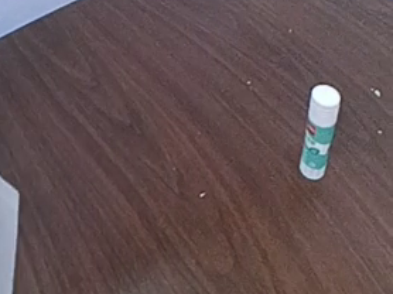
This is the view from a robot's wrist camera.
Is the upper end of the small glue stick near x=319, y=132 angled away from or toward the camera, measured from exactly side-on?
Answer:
toward the camera
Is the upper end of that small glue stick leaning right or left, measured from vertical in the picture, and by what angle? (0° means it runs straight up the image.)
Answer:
10° right
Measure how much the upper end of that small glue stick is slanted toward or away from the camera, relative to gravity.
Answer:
2° away from the camera
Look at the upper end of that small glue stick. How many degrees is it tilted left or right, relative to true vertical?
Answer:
1° left
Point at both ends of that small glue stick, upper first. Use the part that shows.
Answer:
x=327, y=85 and x=310, y=179
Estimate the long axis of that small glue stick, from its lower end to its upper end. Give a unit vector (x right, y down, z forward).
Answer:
[-0.03, -0.68, -0.73]
